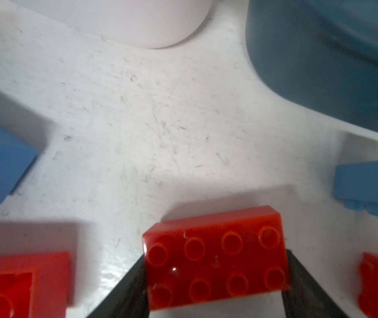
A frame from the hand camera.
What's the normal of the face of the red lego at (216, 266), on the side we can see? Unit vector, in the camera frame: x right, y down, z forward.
[-0.15, -0.07, -0.99]
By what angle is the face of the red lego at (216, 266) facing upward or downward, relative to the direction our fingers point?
Upward by 32 degrees.
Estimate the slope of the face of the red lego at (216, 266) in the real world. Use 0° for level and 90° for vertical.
3 degrees.
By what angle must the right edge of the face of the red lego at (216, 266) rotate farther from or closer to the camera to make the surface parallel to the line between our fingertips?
0 degrees.
